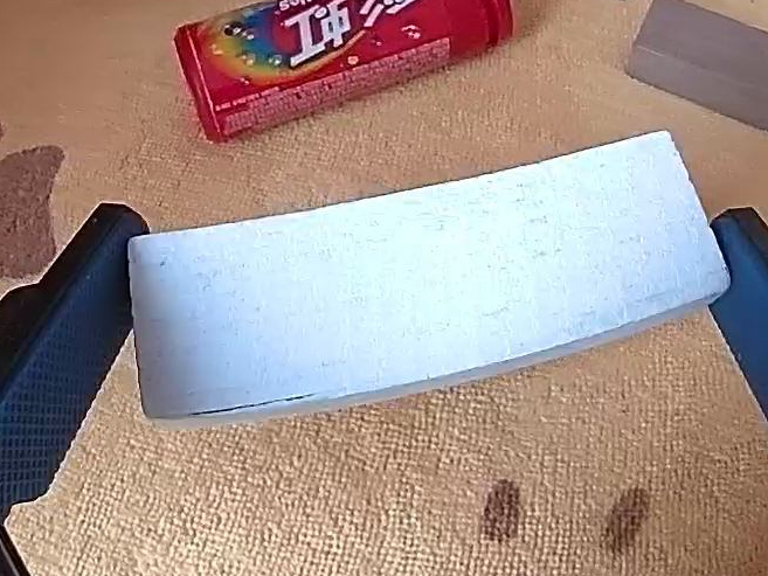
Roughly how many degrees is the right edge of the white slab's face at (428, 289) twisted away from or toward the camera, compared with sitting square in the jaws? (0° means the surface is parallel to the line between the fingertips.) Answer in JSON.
{"direction": "none", "degrees": 0}
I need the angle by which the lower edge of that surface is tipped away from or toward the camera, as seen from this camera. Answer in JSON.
{"direction": "toward", "degrees": 14}
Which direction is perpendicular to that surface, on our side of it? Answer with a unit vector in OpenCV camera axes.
(-0.03, -0.25, -0.97)
